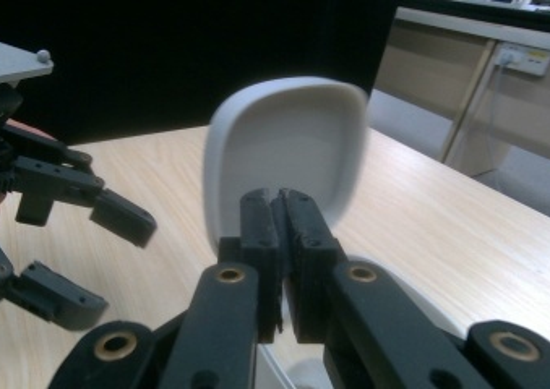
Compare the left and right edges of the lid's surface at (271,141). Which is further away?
right

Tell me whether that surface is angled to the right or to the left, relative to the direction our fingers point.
right

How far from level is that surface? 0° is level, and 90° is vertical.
90°

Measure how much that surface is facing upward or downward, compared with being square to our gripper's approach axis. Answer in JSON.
{"direction": "down", "degrees": 19}

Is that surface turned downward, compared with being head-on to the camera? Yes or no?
yes

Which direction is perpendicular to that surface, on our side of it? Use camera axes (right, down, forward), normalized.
[0.63, 0.49, -0.60]

